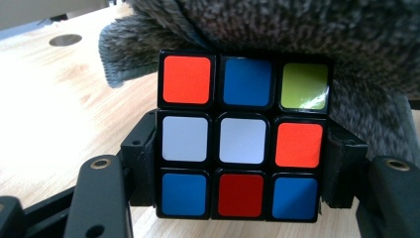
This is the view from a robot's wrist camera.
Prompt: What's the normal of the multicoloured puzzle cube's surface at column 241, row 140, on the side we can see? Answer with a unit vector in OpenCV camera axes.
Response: (-0.03, 0.08, -1.00)

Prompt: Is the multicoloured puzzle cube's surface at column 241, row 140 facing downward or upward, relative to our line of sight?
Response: Down

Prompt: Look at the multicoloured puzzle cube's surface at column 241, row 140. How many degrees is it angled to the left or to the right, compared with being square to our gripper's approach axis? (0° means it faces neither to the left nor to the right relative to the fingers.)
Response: Left by 2°

